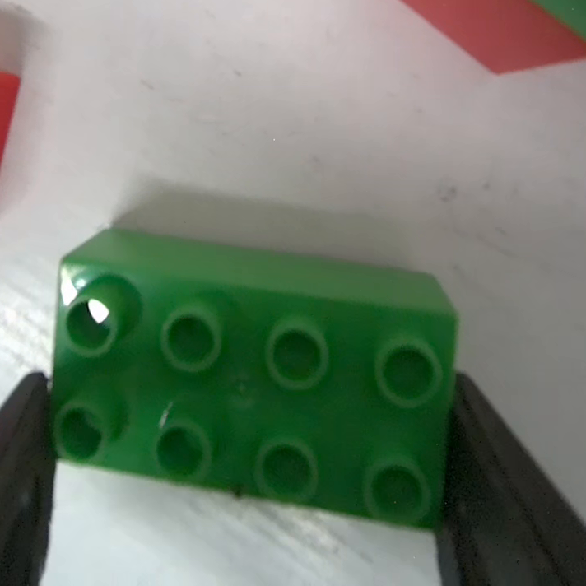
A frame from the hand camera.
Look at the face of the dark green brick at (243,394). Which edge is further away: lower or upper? lower
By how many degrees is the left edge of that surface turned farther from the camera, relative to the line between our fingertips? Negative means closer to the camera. 4
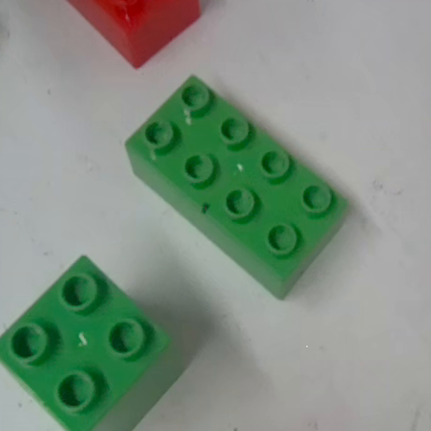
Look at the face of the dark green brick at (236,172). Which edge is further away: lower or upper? upper
